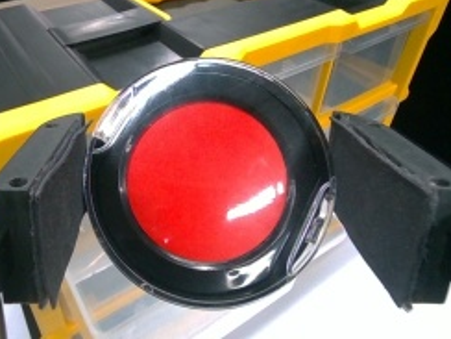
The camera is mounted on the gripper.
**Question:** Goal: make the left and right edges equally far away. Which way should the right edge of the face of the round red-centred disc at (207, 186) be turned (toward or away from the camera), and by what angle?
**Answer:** Turn it 8 degrees toward the camera.

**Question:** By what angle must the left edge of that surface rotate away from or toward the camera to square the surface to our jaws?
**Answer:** Turn it 2 degrees away from the camera.

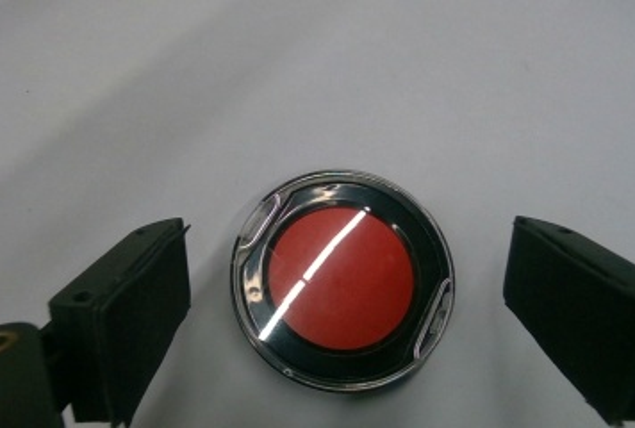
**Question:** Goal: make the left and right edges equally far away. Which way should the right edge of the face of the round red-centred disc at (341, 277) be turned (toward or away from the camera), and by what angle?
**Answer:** Turn it 9 degrees toward the camera.

